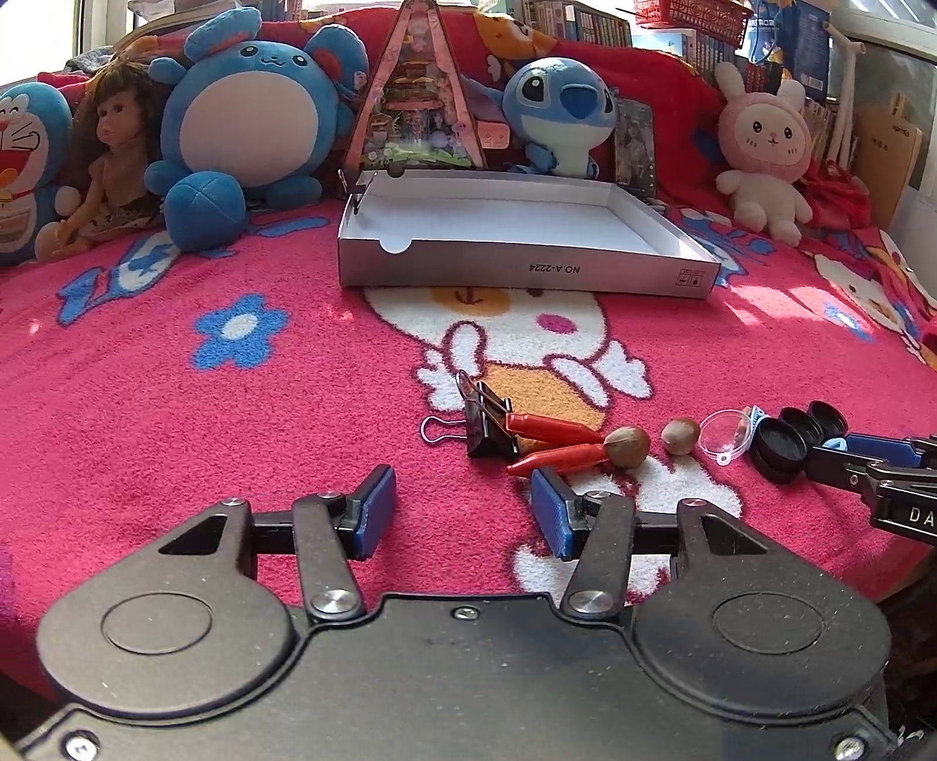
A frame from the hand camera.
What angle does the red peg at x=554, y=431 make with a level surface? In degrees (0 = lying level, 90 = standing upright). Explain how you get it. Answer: Ends: right x=604, y=439; left x=504, y=422
Axis, left to right (right, down, forward): [0.98, 0.18, 0.06]
Up: [0.09, -0.75, -0.65]
Result: 5°.
